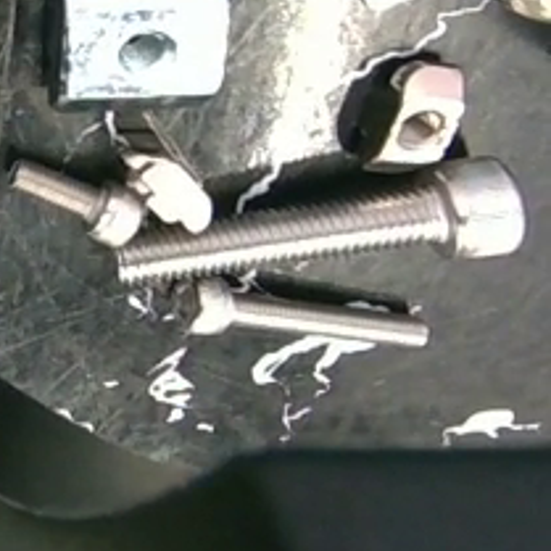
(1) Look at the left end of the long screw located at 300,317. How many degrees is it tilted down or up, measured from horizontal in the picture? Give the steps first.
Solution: Ends: left 184,304; right 428,333
Result: 7° up
